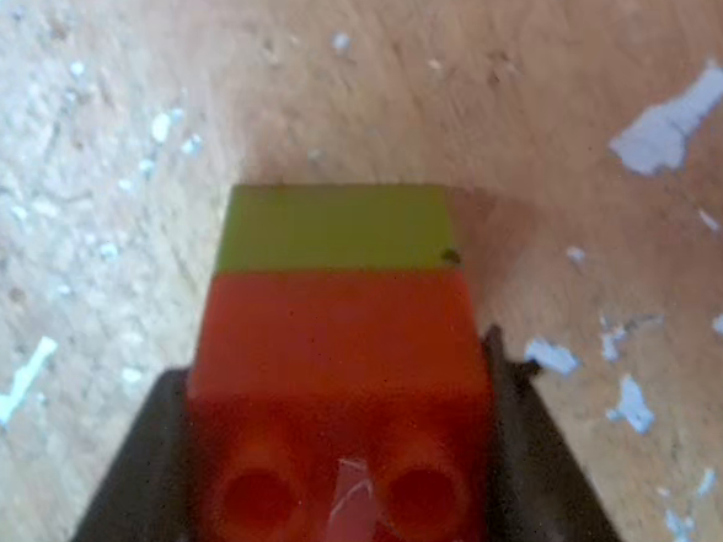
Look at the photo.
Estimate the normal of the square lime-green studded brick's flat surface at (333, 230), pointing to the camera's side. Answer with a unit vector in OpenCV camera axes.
(0.02, -0.83, -0.56)
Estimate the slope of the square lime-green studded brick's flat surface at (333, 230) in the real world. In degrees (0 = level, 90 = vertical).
90 degrees
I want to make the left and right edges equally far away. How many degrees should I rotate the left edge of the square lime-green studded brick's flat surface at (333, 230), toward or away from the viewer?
turn it 1 degree away from the viewer
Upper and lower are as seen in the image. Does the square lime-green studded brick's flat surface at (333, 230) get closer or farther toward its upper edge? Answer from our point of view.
farther
